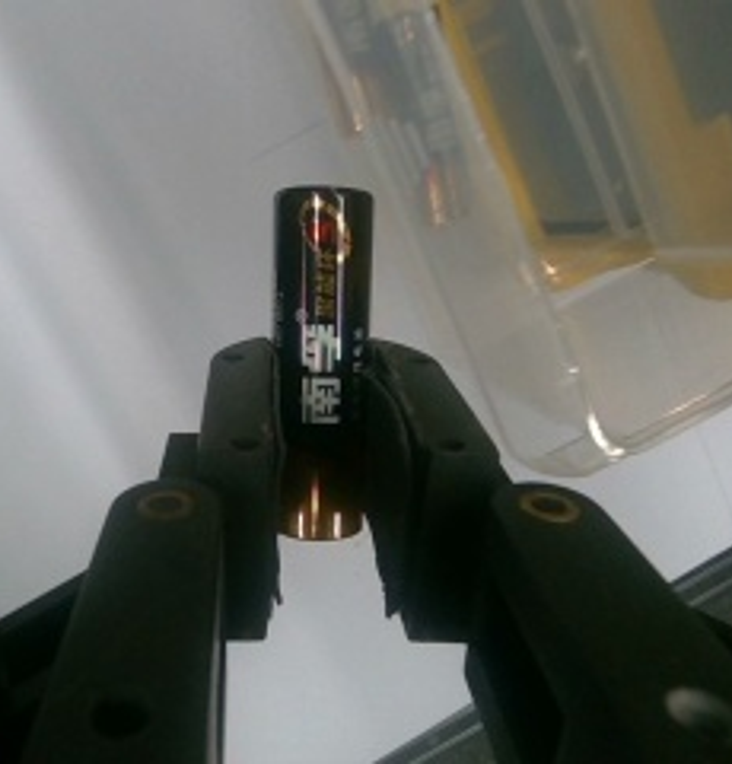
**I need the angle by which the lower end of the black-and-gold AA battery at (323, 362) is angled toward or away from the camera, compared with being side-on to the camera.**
6° away from the camera

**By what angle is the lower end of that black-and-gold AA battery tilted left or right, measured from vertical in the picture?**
1° left

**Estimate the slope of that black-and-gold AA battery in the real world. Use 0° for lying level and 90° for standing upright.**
3°

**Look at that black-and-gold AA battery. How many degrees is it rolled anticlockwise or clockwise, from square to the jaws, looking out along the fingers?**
0°

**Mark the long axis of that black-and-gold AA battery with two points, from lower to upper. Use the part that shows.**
(320, 537) and (326, 186)

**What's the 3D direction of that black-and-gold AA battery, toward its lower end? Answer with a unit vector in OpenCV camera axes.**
(-0.03, 0.99, 0.13)

